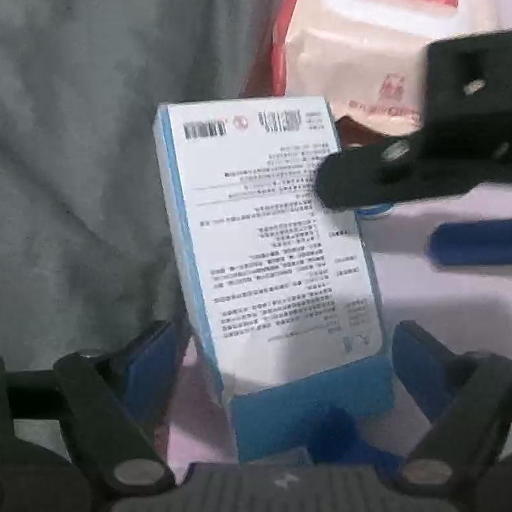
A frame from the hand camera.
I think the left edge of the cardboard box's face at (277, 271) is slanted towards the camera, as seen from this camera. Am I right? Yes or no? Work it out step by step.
Normal (right, down, forward): [0.27, -0.18, -0.95]
Result: yes
